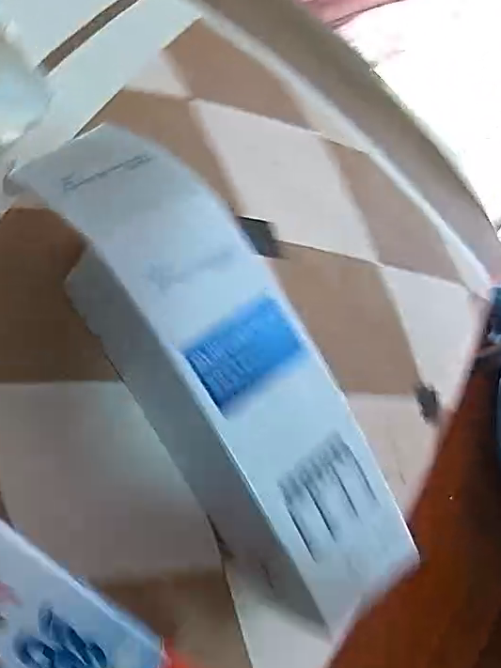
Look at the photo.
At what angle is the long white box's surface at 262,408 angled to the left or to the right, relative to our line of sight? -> 32 deg to the right.
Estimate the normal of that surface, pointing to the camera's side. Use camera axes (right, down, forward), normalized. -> [0.50, -0.24, -0.83]
